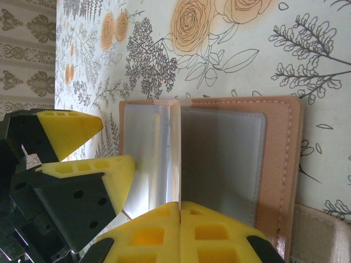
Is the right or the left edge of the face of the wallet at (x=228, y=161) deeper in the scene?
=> The left edge.
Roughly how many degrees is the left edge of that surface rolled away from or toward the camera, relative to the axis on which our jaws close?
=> 51° away from the camera.
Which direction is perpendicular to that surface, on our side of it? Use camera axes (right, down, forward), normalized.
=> x=-0.78, y=0.01, z=-0.62
